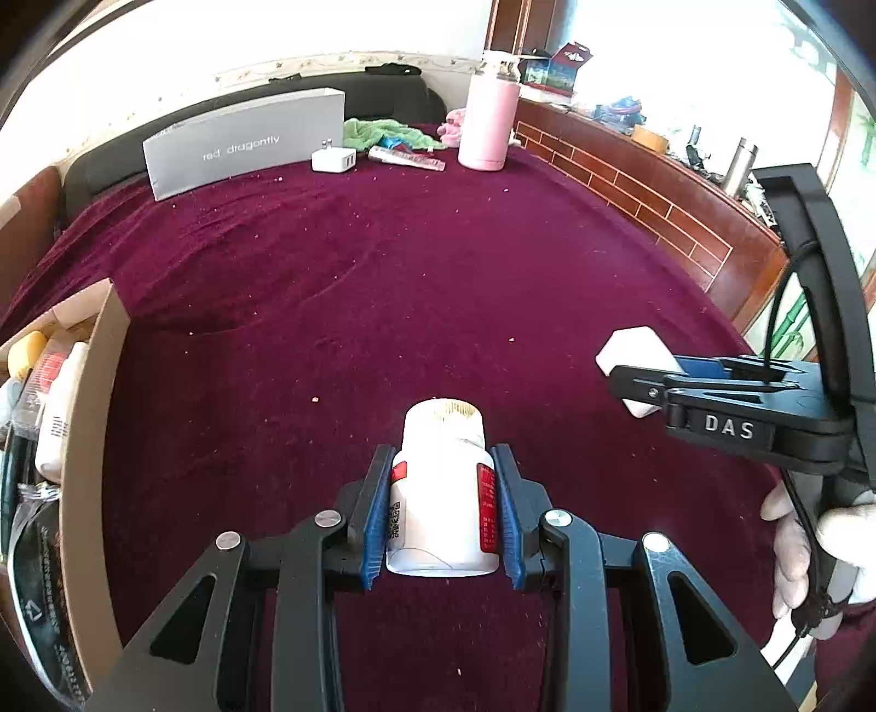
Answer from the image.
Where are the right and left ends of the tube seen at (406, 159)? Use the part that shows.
(445, 167) and (367, 153)

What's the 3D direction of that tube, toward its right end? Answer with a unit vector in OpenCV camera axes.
x=0.97, y=0.16, z=0.16

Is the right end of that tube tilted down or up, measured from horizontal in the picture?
Down.

